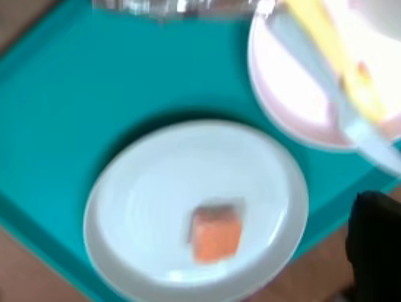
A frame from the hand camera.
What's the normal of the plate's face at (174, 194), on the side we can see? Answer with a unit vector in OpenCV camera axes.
[0.20, 0.51, -0.83]
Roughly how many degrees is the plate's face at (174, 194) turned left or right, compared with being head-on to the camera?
Right by 11 degrees
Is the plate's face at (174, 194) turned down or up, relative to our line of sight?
Down
